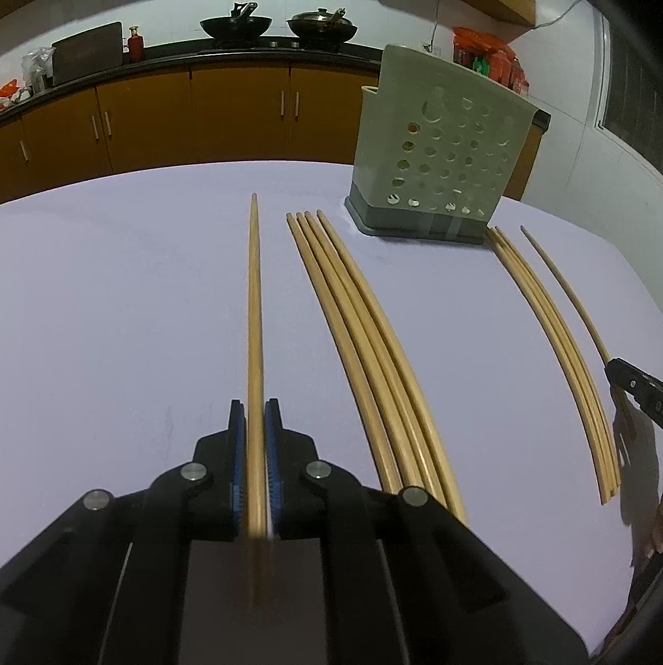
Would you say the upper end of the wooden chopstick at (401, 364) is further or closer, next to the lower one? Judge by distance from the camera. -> Further
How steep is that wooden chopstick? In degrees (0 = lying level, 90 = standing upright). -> 1 deg
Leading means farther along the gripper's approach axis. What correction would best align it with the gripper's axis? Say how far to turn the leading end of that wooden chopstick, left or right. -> Turn it right by 10 deg
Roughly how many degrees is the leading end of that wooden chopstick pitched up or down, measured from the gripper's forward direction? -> Up by 35 deg
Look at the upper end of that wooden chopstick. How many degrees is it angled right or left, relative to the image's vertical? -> Left by 24 deg
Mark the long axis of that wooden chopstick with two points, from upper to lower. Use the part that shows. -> (317, 210) and (460, 526)
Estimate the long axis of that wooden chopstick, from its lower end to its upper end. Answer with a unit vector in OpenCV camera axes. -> [-0.29, -0.76, 0.58]
